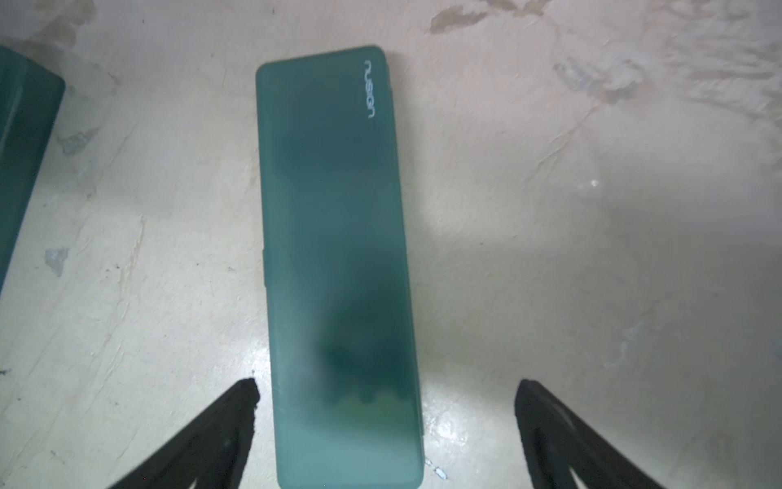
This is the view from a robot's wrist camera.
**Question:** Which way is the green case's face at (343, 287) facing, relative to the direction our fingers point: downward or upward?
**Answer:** up

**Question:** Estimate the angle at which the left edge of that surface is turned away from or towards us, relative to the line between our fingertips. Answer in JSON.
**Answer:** {"direction": "away", "degrees": 5}

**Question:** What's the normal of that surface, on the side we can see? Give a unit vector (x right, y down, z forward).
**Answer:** (-0.07, -0.06, -1.00)

